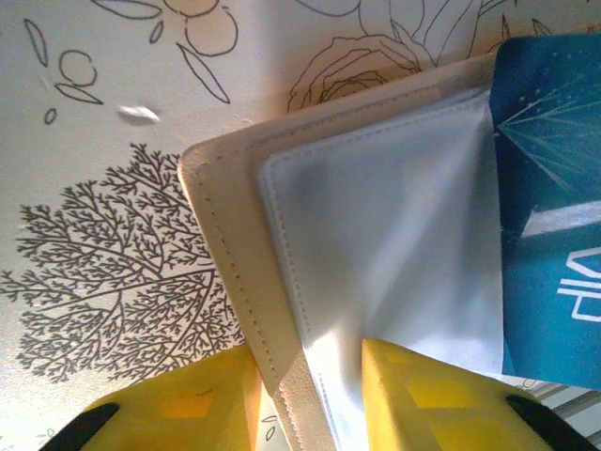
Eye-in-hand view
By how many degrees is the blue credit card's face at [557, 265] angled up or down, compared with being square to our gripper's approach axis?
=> 0 degrees
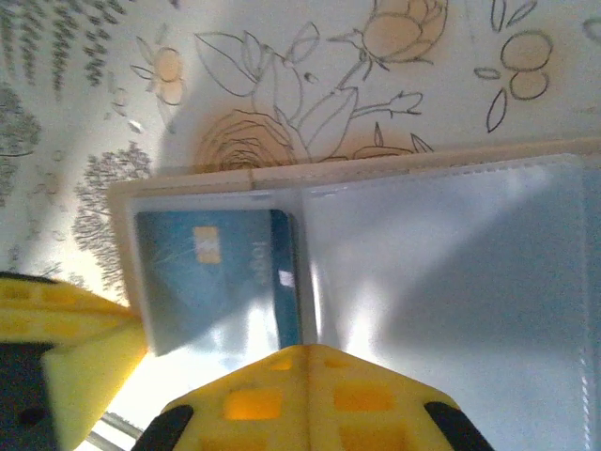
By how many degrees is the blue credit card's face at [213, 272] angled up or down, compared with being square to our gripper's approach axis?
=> 13 degrees up
